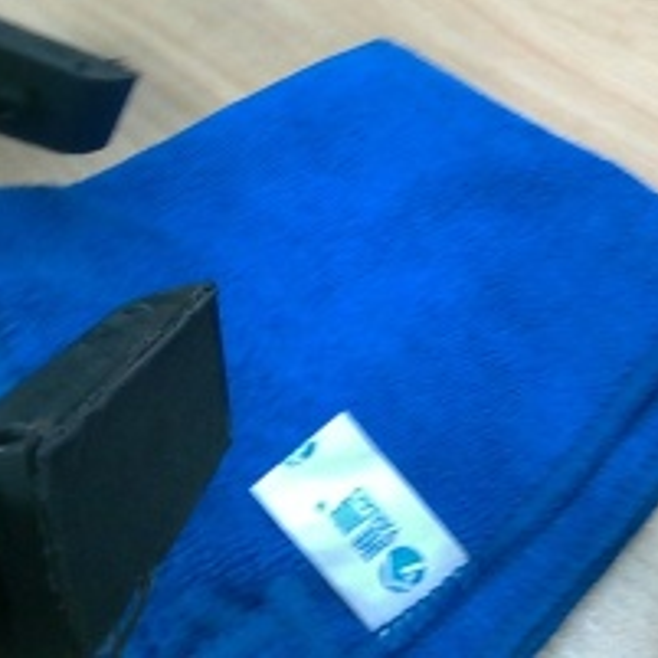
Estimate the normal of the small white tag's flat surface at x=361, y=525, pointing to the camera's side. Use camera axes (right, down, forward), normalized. [-0.18, -0.51, -0.84]
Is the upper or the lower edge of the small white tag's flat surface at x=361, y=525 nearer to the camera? The lower edge
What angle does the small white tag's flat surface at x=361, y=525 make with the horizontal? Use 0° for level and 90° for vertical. 3 deg
